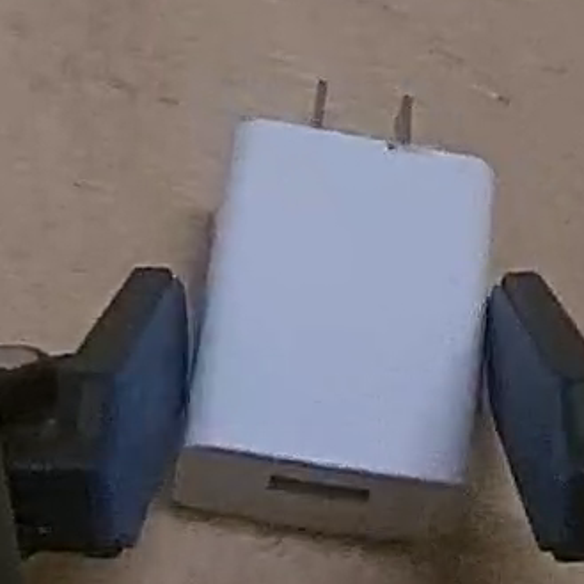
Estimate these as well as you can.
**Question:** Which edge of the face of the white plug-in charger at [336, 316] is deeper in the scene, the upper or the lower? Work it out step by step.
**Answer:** Normal (right, down, forward): (0.07, -0.41, -0.91)
Result: upper

